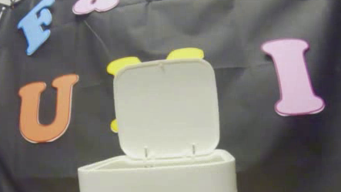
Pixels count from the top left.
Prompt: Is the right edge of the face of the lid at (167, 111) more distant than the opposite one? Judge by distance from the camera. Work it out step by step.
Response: Normal (right, down, forward): [-0.14, -0.08, -0.99]
Result: No

